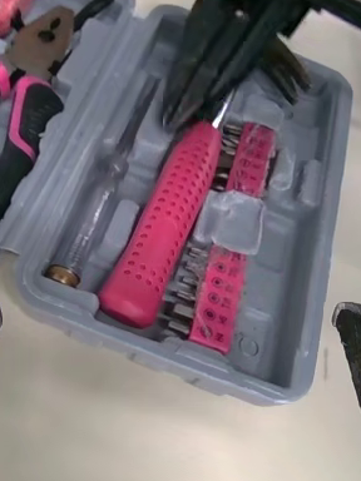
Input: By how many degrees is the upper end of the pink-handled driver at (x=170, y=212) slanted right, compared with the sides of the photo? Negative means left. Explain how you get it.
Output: Ends: upper (x=225, y=93); lower (x=120, y=322)
Result: 25
